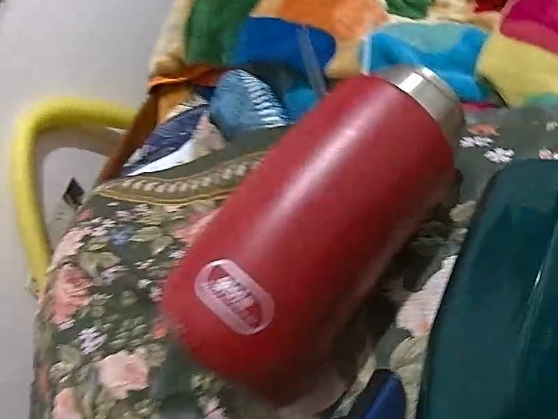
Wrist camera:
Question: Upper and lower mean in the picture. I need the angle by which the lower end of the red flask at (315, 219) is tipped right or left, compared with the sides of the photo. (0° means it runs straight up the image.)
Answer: left by 38°

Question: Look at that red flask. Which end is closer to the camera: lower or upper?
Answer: the lower end

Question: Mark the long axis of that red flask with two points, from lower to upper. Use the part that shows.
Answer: (212, 373) and (441, 80)

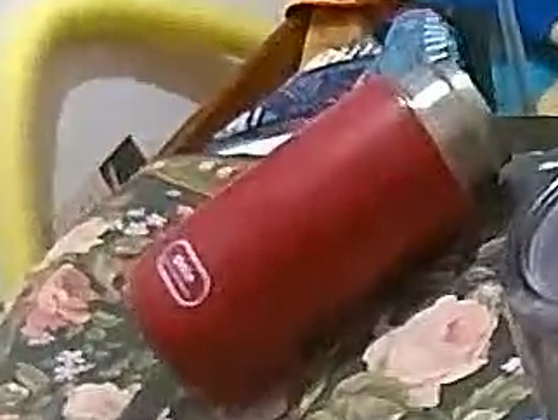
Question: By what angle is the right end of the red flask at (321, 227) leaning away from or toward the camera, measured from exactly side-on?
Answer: 0°

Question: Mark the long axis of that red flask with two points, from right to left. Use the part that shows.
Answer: (480, 97) and (172, 369)

